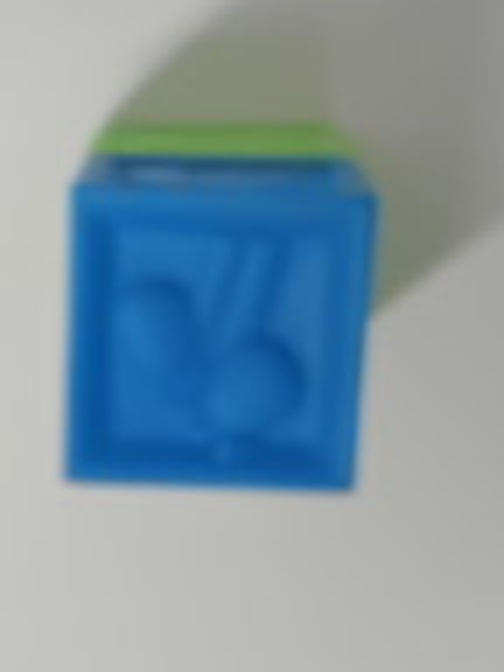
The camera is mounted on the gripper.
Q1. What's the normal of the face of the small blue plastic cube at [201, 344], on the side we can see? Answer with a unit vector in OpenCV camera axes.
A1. (0.05, 0.16, -0.98)

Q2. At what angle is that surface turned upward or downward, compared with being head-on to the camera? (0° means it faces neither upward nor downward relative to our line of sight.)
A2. down by 10°

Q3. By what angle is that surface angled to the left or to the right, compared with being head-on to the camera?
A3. right by 1°

